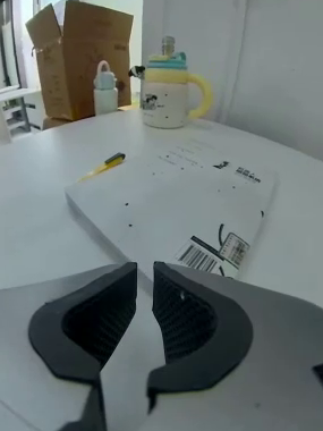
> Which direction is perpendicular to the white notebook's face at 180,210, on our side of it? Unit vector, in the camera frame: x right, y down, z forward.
x=0.09, y=-0.68, z=-0.73
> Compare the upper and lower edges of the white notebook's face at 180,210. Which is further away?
Upper.
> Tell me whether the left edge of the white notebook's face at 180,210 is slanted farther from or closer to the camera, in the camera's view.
Closer.
